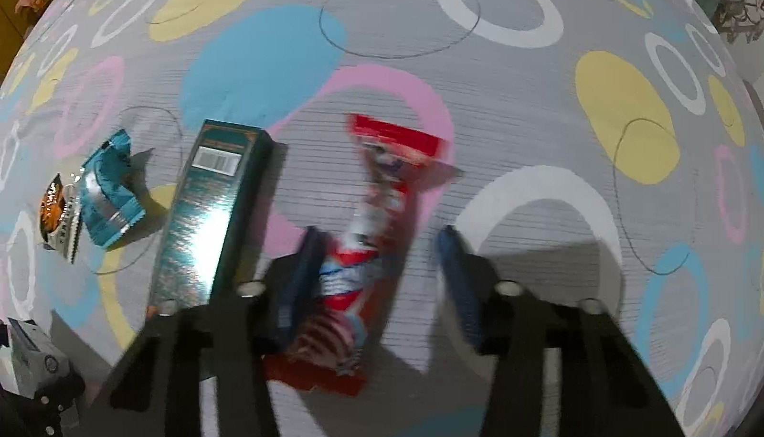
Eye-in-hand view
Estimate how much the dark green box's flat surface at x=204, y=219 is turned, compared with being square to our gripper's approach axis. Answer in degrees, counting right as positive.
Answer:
2
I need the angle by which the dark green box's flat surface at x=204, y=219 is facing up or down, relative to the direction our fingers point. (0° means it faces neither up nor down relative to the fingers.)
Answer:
Up by 38°
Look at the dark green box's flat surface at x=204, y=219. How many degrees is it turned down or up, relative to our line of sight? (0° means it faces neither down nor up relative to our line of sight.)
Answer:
Up by 15°
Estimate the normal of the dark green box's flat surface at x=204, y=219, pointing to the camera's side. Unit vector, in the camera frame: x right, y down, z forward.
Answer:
[0.03, -0.22, -0.98]
